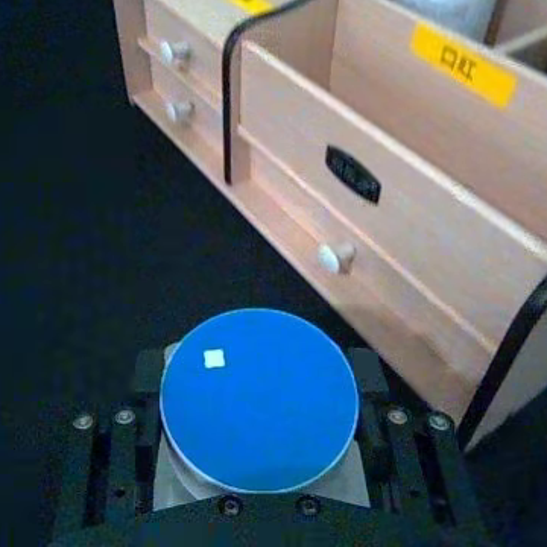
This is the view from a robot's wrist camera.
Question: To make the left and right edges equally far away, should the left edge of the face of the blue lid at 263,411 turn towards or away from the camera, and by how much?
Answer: 0°

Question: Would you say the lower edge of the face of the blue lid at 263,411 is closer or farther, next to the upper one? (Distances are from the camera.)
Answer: closer

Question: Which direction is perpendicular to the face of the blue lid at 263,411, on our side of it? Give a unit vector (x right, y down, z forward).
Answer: x=0.01, y=-0.65, z=-0.76

